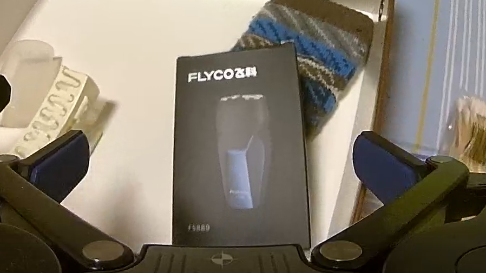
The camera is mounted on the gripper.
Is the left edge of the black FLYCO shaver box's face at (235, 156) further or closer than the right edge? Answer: further
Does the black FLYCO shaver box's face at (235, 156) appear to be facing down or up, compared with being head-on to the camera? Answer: up
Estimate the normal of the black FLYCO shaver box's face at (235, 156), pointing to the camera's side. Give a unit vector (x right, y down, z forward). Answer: (-0.15, -0.23, -0.96)
